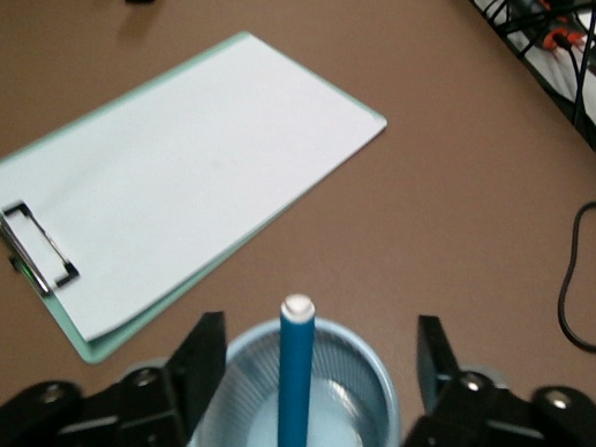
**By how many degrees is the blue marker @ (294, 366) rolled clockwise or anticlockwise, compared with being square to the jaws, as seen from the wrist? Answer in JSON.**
{"direction": "clockwise", "degrees": 5}

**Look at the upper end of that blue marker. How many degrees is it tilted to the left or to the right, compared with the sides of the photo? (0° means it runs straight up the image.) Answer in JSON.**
{"direction": "right", "degrees": 2}

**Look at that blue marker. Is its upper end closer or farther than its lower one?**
closer

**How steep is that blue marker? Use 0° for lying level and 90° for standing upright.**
57 degrees

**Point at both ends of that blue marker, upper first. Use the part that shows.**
(297, 295) and (291, 446)

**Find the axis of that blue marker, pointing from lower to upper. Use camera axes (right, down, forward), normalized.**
(0.03, -0.91, -0.42)

